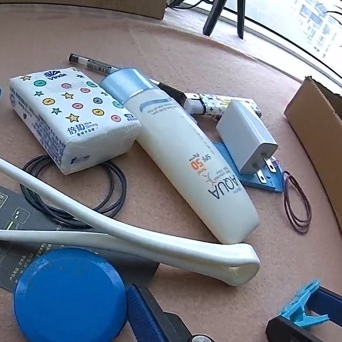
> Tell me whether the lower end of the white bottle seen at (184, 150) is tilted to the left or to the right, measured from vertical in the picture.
Right.
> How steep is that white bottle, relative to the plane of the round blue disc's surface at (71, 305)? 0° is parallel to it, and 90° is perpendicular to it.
3 degrees.
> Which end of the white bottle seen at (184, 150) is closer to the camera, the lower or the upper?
Lower.
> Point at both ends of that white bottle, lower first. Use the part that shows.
(242, 240) and (115, 68)
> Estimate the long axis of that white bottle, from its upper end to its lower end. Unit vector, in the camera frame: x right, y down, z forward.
x=0.56, y=0.79, z=-0.25
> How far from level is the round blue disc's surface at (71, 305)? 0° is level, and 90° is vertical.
10 degrees.
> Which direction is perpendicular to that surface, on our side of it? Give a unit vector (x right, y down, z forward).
x=0.39, y=-0.46, z=-0.80
